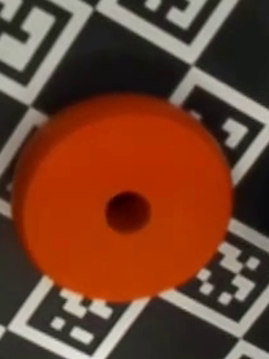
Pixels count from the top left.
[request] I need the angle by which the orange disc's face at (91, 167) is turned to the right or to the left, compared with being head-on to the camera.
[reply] 6 degrees to the right
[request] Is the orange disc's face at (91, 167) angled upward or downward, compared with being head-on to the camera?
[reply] downward
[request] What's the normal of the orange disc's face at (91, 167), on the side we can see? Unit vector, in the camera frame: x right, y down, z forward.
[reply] [0.13, 0.39, -0.91]
